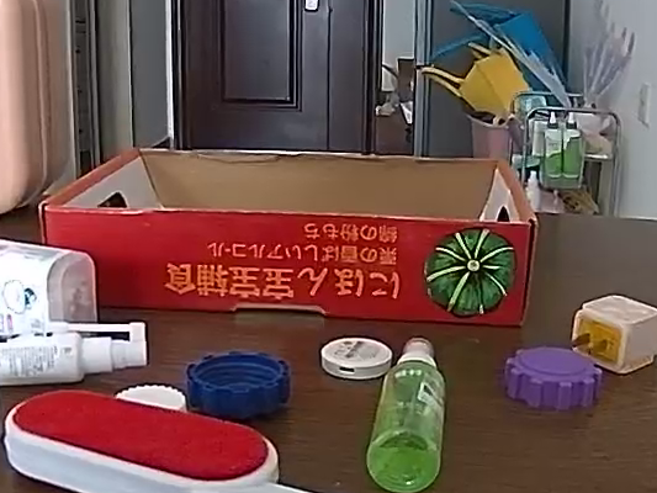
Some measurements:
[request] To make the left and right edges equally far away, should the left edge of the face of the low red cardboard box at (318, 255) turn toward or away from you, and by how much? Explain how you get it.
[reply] Normal (right, down, forward): (-0.09, 0.32, -0.94)
Result: turn it toward me by 6°
